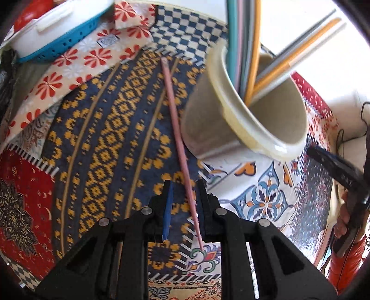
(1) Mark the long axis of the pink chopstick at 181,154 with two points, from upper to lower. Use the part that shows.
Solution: 163,56 and 202,251
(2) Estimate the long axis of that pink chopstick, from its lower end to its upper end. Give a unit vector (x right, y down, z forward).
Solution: x=-0.20, y=-0.97, z=0.13
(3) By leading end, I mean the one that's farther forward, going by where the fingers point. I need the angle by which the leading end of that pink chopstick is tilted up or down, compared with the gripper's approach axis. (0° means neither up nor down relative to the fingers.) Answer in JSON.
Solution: {"direction": "up", "degrees": 66}
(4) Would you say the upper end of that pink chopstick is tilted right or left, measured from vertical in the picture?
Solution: Left
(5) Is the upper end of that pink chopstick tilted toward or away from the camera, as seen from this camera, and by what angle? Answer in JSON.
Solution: {"direction": "away", "degrees": 10}
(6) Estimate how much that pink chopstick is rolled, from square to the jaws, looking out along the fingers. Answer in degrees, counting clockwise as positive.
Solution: -13
